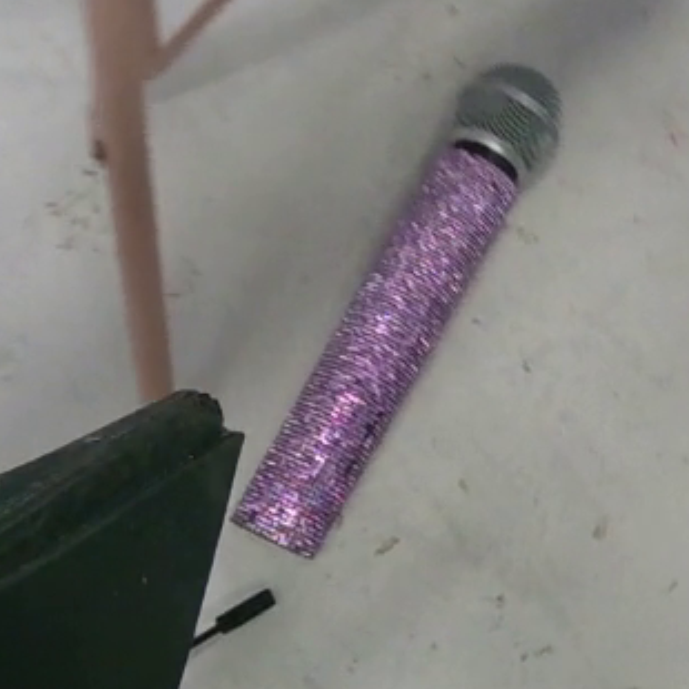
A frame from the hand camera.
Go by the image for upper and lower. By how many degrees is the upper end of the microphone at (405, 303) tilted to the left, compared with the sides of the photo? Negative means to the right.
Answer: -29
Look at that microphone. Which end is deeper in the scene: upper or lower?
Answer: Upper.
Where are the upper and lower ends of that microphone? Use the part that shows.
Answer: (535, 71) and (272, 544)
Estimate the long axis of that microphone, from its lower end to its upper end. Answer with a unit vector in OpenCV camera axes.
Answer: (0.48, -0.85, 0.21)
